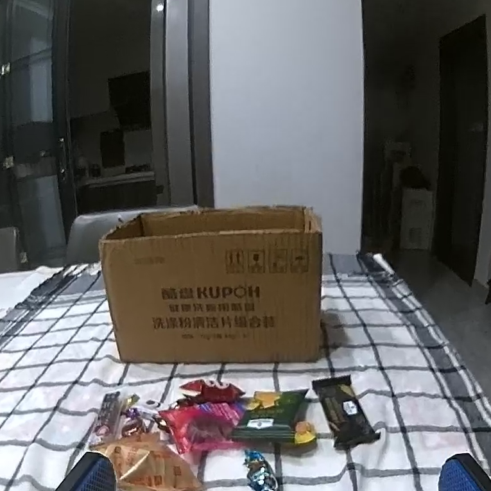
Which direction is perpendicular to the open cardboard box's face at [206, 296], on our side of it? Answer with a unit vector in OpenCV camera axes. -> (-0.07, 0.29, -0.96)
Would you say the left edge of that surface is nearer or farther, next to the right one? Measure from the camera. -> Farther
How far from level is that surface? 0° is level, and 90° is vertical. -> 89 degrees
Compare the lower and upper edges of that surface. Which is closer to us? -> Upper
